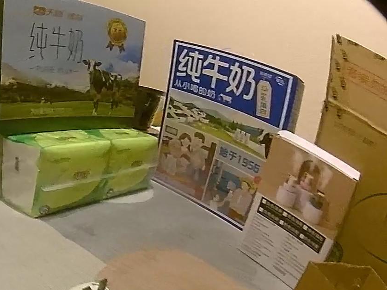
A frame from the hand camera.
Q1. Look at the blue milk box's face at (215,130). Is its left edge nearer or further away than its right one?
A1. Further away

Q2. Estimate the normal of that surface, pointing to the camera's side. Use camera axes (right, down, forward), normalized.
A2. [-0.44, 0.03, -0.90]

